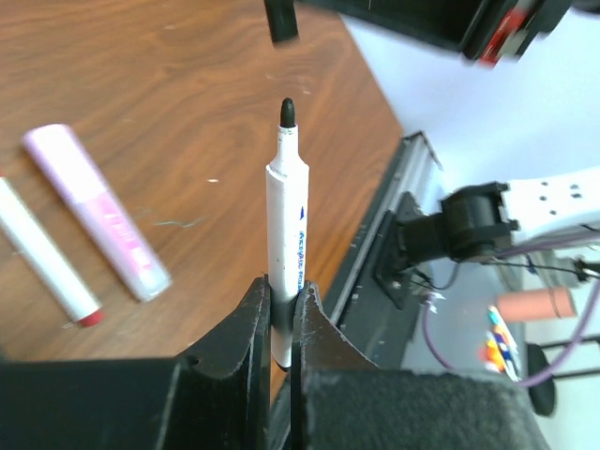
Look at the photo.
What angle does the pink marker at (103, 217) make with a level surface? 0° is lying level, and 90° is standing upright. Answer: 3 deg
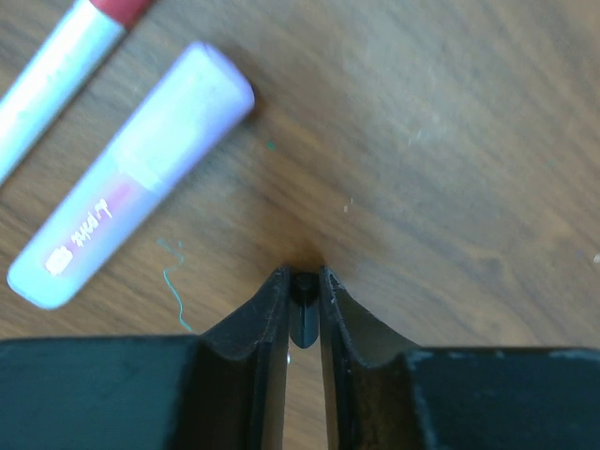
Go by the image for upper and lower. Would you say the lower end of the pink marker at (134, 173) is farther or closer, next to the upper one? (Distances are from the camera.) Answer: farther
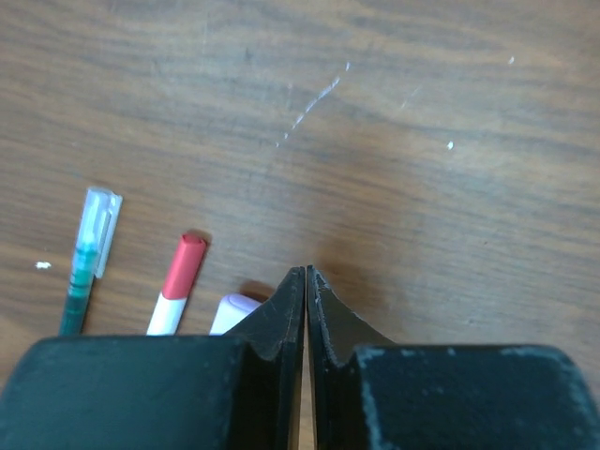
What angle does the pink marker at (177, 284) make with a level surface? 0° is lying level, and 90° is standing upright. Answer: 1 deg
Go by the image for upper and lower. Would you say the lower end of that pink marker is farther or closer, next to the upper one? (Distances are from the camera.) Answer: farther
